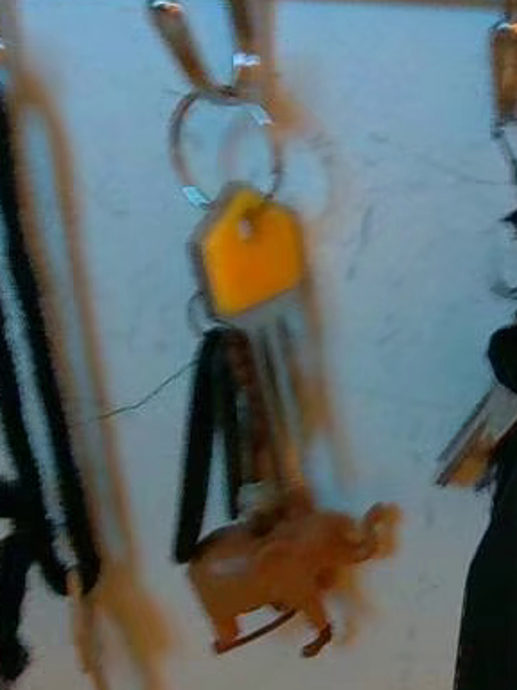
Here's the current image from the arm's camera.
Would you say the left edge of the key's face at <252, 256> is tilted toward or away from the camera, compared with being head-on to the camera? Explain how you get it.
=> Normal (right, down, forward): x=0.65, y=0.11, z=-0.75
Result: toward the camera
